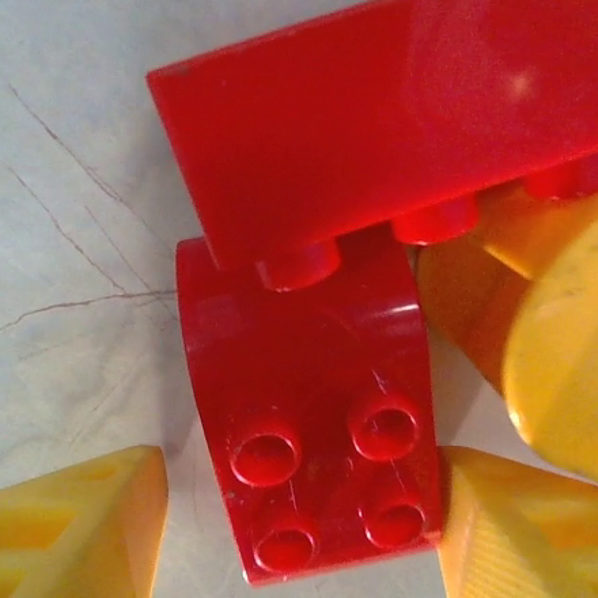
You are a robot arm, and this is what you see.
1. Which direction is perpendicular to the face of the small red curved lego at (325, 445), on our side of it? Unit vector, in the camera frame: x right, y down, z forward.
(0.08, 0.39, -0.92)
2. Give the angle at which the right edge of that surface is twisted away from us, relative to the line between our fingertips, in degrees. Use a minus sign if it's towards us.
4
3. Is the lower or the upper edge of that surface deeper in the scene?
Lower.
